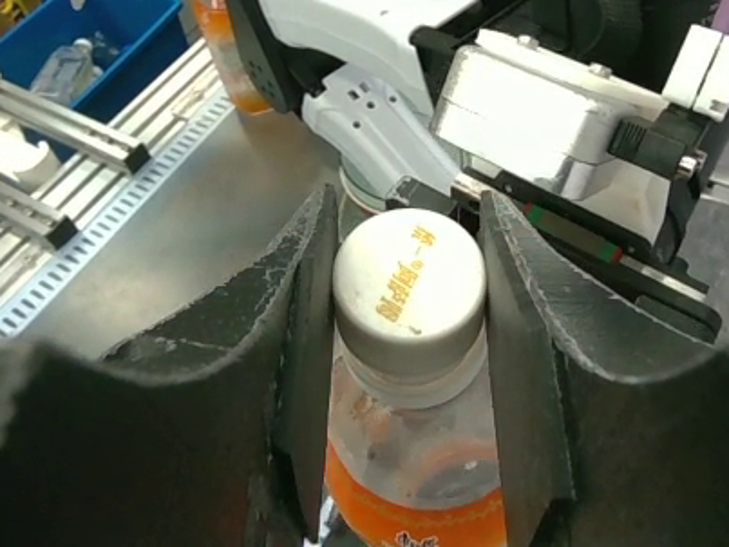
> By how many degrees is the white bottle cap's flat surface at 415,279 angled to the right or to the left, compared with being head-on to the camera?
0°.
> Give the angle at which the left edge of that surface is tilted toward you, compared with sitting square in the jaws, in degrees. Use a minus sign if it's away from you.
1
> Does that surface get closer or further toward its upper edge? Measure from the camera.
Further.
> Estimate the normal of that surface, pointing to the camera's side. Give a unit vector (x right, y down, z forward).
x=-0.06, y=-0.49, z=-0.87
